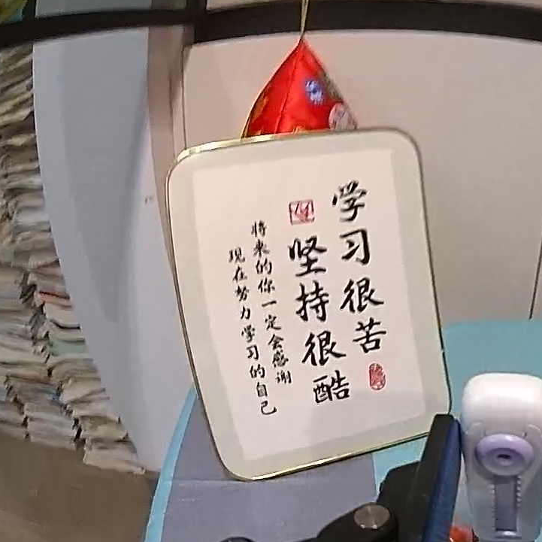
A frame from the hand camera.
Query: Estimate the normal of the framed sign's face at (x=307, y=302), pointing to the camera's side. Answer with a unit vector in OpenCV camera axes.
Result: [0.02, 0.01, -1.00]
